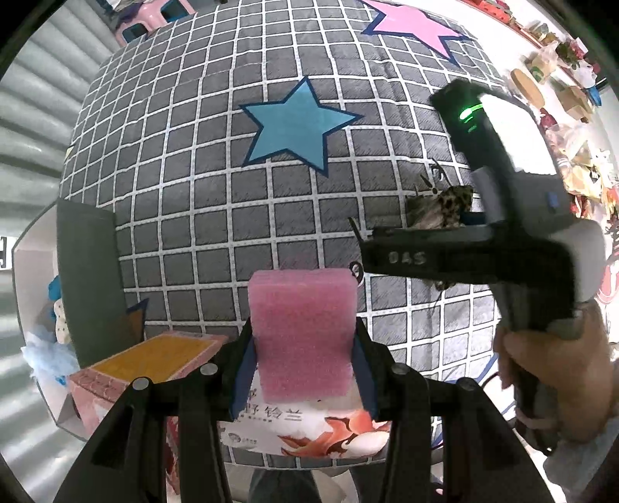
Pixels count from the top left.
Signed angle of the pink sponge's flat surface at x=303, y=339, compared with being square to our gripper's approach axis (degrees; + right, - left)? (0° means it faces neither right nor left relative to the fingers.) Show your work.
Normal (right, down, forward): x=0.07, y=0.14, z=-0.99
Fingers: x=-0.04, y=-0.21, z=0.98
Result: 2
